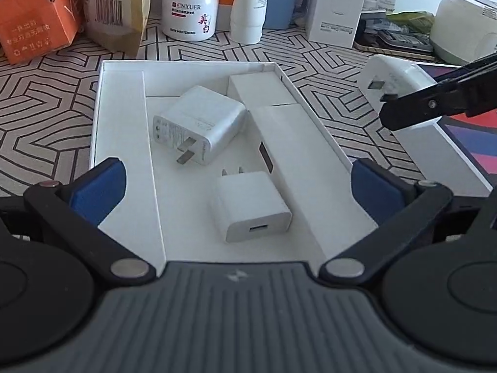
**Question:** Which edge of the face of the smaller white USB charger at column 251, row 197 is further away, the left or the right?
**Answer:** Right

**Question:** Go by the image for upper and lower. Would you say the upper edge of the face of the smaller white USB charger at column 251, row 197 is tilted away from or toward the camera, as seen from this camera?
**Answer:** Away

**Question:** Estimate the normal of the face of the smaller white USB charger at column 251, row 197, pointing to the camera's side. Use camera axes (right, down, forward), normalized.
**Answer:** [0.11, -0.70, -0.70]

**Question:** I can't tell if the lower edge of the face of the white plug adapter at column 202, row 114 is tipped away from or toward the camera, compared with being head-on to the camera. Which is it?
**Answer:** Toward

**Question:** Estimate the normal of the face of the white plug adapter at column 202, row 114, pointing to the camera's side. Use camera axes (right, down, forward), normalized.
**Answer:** [0.16, -0.68, -0.71]

